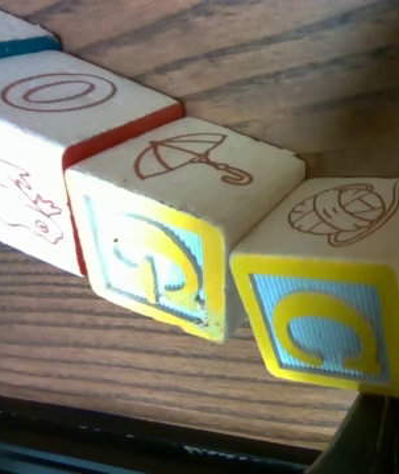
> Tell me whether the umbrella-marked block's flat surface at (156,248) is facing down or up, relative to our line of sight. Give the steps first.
Normal (right, down, forward): (-0.57, 0.50, -0.65)
Result: Down
